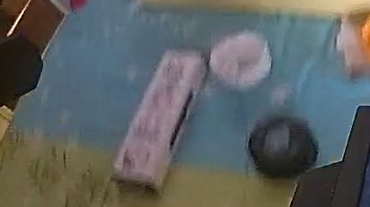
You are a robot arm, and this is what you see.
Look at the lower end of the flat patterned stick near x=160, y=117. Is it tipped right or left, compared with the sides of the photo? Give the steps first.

Ends: lower x=134, y=188; upper x=189, y=47
Result: left

